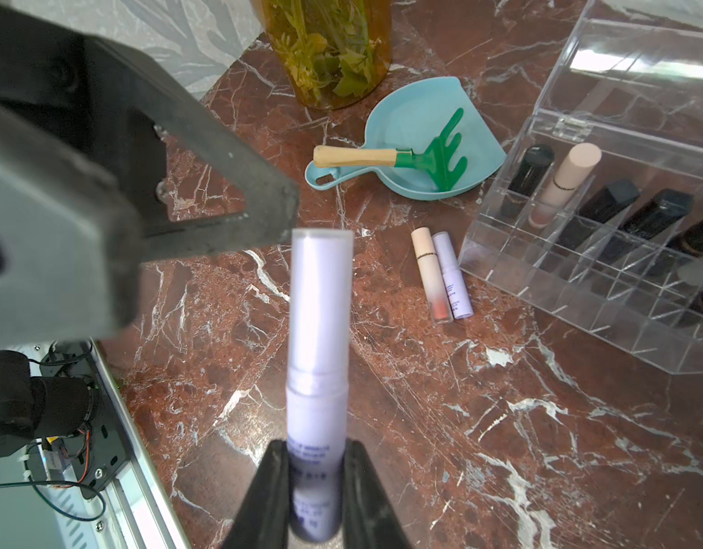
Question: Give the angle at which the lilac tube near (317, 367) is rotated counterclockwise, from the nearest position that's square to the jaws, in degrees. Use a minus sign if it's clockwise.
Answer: -1

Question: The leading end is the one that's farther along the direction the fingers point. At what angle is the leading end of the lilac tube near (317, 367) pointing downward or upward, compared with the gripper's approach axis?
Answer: 67° up

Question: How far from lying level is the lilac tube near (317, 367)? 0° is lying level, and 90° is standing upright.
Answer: 21°

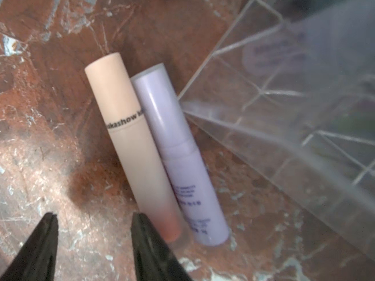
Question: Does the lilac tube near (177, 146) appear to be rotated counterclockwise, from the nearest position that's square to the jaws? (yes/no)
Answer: Yes

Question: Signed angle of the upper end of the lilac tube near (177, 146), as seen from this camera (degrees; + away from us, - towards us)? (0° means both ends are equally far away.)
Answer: -22

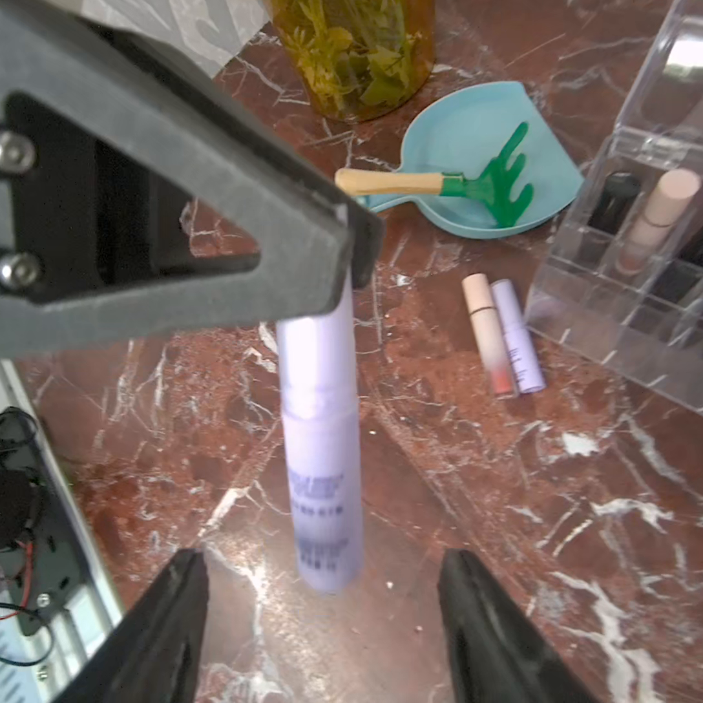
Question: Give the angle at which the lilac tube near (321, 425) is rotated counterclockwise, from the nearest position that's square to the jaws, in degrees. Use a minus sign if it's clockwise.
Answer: 4

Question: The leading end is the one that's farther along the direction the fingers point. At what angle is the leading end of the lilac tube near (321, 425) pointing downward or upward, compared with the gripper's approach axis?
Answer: 75° up

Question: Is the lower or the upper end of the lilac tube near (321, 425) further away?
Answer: Lower

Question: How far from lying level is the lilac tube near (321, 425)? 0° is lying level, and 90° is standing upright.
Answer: 33°

